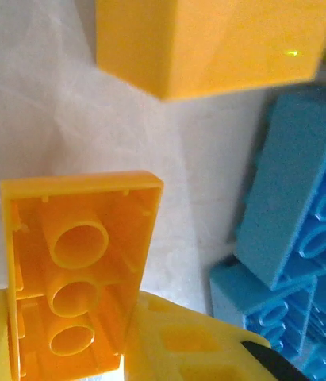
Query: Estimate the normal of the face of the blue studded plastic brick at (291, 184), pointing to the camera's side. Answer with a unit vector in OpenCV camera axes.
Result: (-0.84, 0.19, -0.52)
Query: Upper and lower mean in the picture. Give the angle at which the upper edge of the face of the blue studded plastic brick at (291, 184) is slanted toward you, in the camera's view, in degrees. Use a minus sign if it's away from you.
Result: 13
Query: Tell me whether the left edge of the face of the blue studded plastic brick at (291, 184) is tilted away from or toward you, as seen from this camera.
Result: Away from me.
